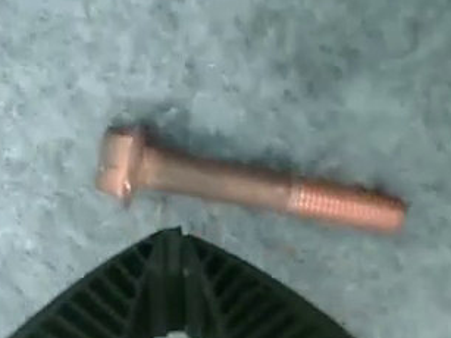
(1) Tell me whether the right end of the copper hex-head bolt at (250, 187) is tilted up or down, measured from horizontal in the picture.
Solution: down
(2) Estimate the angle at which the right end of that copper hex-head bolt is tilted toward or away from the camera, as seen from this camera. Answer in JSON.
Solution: {"direction": "away", "degrees": 12}
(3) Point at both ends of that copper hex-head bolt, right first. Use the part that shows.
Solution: (405, 215) and (99, 160)
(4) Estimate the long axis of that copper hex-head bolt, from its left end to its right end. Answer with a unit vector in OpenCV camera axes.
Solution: x=0.97, y=0.18, z=0.15
